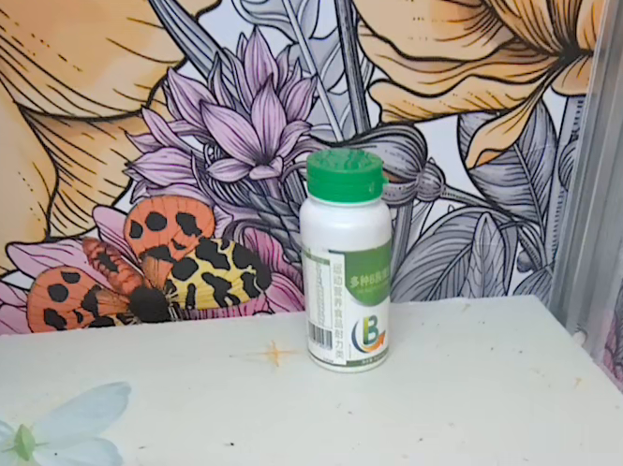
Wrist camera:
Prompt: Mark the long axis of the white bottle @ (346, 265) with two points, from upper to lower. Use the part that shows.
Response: (343, 148) and (348, 370)

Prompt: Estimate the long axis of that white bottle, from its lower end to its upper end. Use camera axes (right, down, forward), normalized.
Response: [-0.02, -0.97, -0.23]

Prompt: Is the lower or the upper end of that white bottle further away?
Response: the lower end

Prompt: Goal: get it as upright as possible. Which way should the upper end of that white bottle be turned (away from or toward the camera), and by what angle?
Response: turn it toward the camera by 7 deg

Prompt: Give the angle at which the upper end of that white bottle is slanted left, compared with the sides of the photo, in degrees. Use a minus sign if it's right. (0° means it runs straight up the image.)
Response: 1

